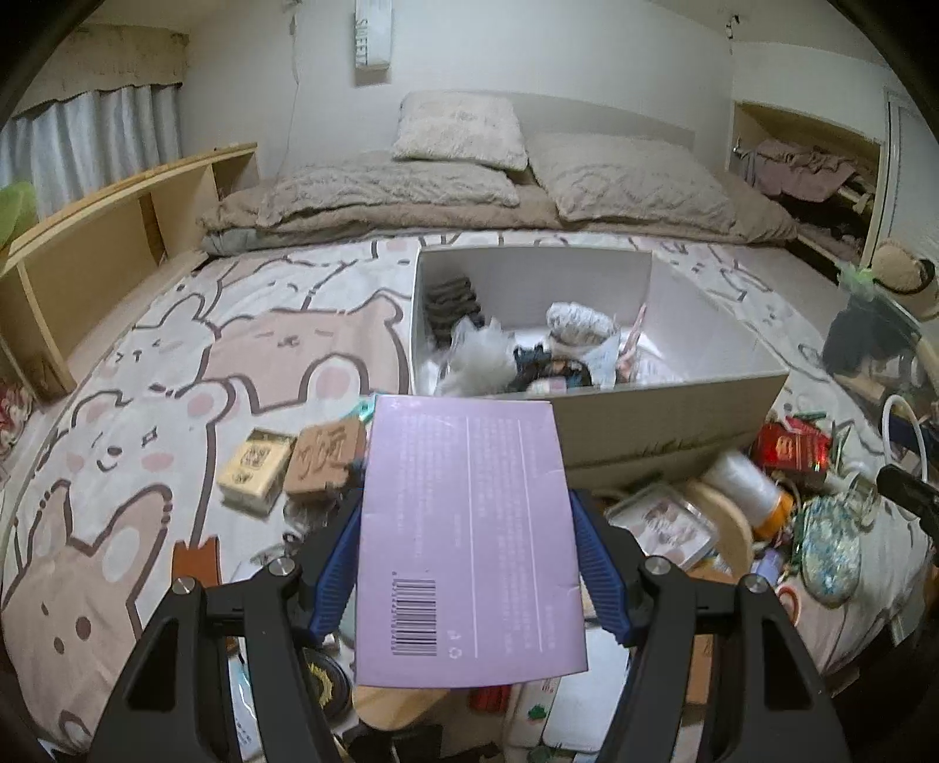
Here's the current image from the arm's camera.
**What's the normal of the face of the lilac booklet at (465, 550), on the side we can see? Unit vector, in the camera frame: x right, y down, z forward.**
(0.12, -0.68, -0.72)

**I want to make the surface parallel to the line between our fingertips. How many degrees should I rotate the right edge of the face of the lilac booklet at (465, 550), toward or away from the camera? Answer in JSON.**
{"turn": "toward", "degrees": 5}

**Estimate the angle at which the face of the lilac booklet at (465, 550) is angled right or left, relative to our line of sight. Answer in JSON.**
{"direction": "right", "degrees": 6}

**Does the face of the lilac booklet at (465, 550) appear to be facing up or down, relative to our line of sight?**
Up

